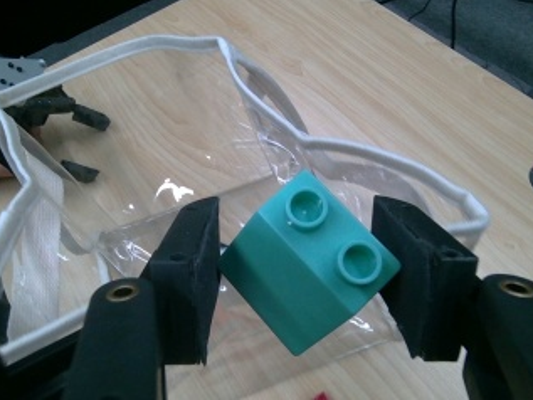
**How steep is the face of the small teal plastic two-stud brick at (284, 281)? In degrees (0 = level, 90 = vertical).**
48 degrees

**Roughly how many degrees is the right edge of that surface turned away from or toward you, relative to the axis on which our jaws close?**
toward by 26 degrees

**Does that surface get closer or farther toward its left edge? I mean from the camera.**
farther

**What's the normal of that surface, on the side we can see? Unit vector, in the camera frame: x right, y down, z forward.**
x=-0.43, y=0.25, z=-0.87

